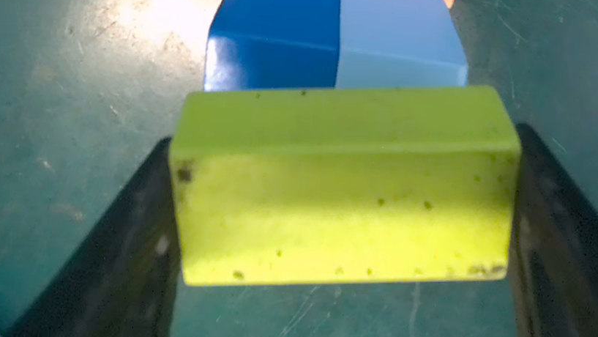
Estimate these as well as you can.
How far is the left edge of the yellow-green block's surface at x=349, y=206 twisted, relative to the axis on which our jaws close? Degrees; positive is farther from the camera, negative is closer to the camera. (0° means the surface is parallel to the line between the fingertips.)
-1
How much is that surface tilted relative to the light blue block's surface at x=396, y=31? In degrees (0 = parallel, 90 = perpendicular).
85°.
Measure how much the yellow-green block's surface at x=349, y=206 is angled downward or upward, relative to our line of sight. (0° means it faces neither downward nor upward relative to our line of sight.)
Downward by 47°.
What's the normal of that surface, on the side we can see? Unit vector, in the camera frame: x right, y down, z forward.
(-0.01, 0.70, -0.72)
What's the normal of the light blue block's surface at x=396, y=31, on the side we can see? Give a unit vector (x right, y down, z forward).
(0.10, -0.65, -0.75)
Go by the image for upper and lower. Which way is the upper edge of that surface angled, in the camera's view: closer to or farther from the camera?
Farther from the camera.
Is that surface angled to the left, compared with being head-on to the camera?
Nope.
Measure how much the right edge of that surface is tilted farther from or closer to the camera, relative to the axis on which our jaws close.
Farther from the camera by 7°.
